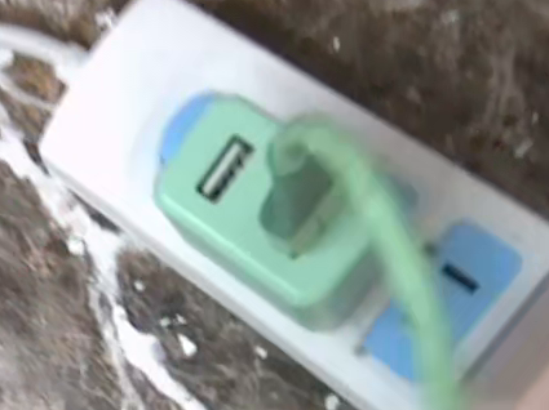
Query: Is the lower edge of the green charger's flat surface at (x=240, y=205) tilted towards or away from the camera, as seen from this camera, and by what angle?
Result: 12 degrees towards
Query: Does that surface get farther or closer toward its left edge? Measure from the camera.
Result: Farther
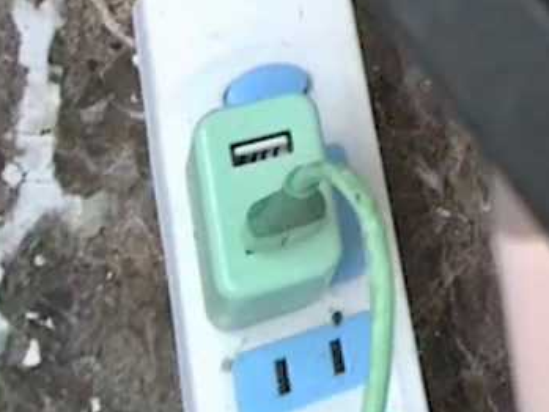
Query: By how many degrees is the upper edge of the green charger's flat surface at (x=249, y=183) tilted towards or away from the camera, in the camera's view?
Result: 13 degrees away
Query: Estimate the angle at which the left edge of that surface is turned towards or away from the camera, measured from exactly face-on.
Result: 6 degrees towards
